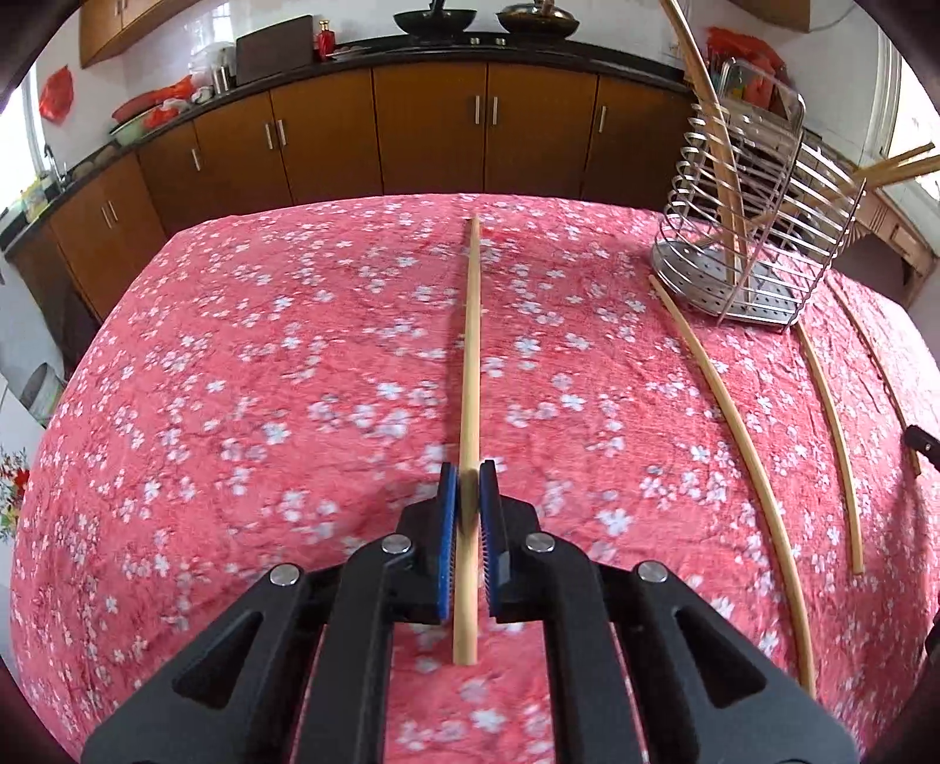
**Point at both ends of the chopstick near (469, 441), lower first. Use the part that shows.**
(464, 665) and (474, 215)

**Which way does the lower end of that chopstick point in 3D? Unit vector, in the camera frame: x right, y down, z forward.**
(-0.02, 0.79, -0.61)

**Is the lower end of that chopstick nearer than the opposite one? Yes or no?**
Yes

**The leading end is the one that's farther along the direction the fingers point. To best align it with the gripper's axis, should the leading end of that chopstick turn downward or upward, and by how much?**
Turn it 37 deg downward

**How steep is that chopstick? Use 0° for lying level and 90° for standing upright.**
1 deg

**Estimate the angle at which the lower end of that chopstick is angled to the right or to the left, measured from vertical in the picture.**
1 deg to the left

